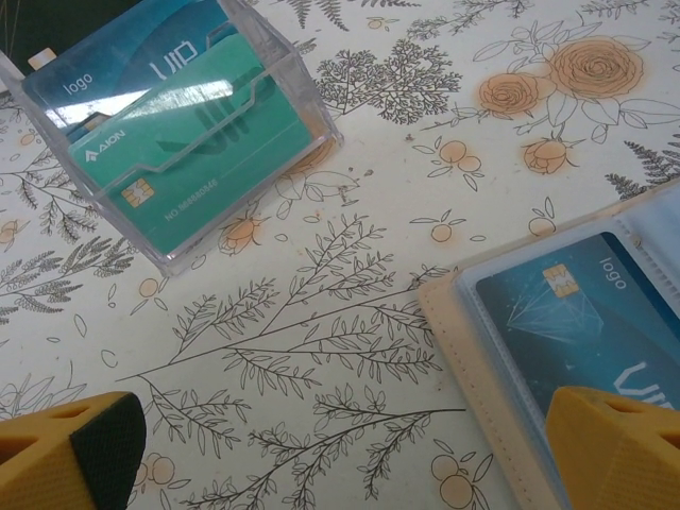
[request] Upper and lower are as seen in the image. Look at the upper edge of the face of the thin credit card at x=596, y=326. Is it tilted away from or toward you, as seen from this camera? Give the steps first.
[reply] Normal (right, down, forward): (-0.16, -0.42, -0.89)
Result: away
